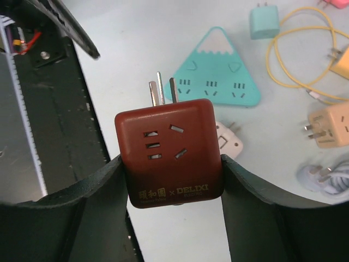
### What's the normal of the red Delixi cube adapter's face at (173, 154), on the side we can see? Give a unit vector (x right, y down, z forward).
[-0.05, 0.09, -1.00]

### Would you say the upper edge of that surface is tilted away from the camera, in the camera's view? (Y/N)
N

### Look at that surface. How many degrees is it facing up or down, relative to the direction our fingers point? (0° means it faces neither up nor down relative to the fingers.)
45 degrees up.

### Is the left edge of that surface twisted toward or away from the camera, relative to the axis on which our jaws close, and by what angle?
2 degrees away from the camera.

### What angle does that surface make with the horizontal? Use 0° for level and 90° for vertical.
13 degrees.

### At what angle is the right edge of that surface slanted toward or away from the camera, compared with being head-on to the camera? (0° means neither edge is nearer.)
3 degrees toward the camera.

